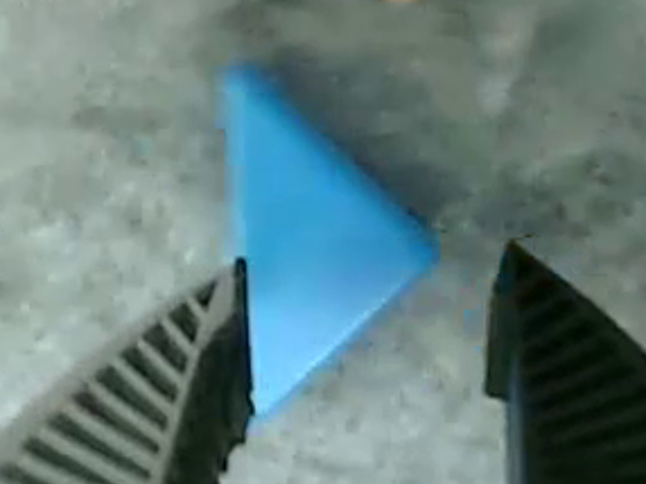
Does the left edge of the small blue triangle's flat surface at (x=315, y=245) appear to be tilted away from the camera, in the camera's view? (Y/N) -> Y
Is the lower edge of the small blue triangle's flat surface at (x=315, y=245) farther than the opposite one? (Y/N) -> Y
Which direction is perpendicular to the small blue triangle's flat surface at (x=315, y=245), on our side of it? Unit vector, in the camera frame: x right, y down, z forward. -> x=-0.15, y=0.28, z=-0.95
